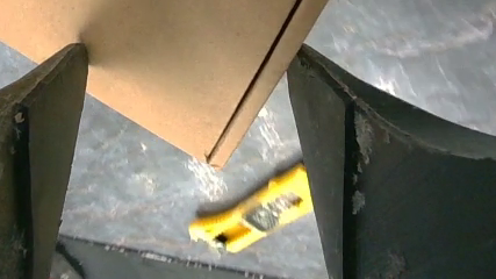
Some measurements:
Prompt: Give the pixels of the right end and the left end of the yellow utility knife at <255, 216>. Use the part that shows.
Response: <314, 185> and <195, 248>

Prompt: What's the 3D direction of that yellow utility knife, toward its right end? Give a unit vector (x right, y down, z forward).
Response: [0.49, -0.38, -0.78]

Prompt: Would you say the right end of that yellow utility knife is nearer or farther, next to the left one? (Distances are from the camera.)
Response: nearer

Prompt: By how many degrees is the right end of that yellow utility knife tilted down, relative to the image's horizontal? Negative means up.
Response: -28

